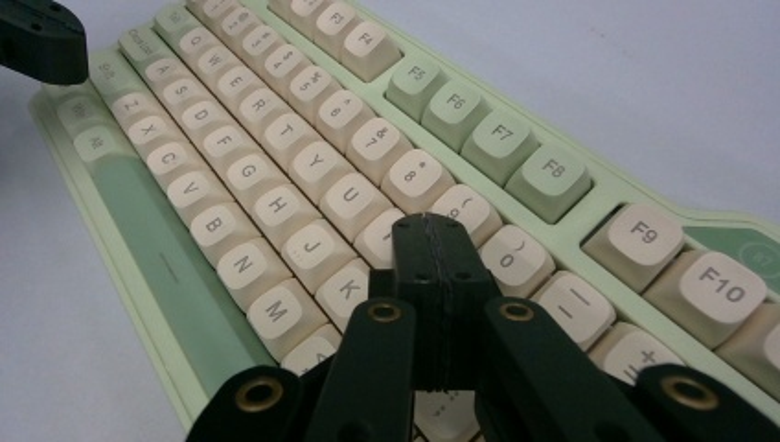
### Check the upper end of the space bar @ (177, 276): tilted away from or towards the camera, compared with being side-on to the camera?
away from the camera

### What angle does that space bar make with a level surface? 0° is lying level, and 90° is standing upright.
3°

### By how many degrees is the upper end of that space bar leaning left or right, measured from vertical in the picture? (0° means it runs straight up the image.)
28° left

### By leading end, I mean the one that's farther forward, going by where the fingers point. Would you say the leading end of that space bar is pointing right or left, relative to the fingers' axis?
left

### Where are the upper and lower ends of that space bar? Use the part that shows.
(113, 155) and (237, 388)

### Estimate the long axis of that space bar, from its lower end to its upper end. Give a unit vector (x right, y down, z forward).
x=-0.62, y=-0.61, z=0.49

